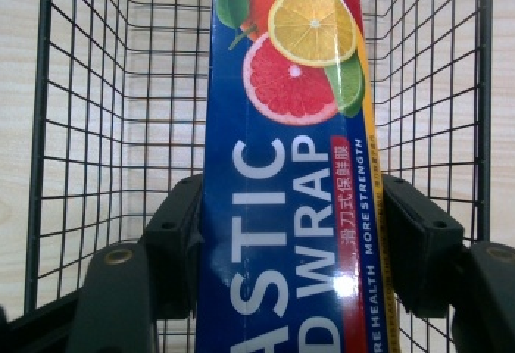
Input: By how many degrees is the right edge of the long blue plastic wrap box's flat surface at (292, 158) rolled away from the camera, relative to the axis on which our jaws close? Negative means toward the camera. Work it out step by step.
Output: Normal (right, down, forward): (0.02, -0.24, -0.97)
Line between the fingertips: (1.00, 0.00, -0.01)
Result: 2
